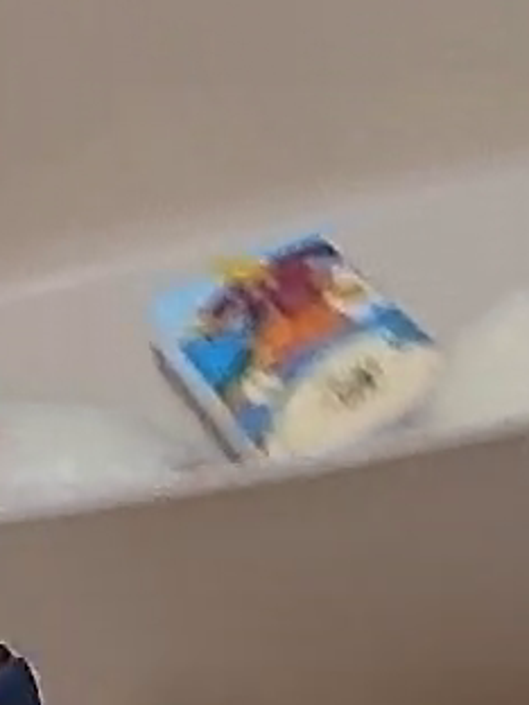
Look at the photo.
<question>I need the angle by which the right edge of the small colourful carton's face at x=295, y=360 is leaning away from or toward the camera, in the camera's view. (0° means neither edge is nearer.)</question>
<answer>12° toward the camera</answer>
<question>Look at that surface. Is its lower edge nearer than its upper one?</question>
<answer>Yes</answer>
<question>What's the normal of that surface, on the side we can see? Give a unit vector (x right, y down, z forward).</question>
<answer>(-0.17, -0.70, -0.70)</answer>
